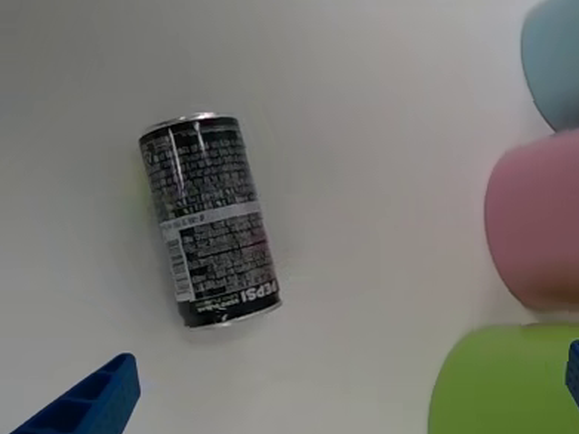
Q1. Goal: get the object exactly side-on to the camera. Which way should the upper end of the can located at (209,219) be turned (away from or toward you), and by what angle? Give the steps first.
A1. Ends: upper (187,115); lower (231,322)
Axis, lower to upper (right, down, forward): (-0.22, -0.97, 0.08)
Result: Turn it toward me by 6 deg.

